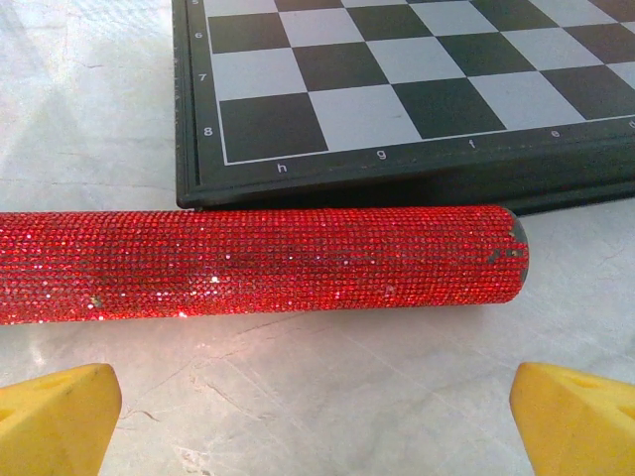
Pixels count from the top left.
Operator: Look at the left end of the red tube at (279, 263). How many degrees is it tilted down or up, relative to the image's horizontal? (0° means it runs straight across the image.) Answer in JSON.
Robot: {"direction": "down", "degrees": 3}
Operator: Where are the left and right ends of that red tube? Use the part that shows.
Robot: (0, 278) and (528, 248)
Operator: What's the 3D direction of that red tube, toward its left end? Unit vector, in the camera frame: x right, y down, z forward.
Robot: [-0.99, 0.05, -0.11]
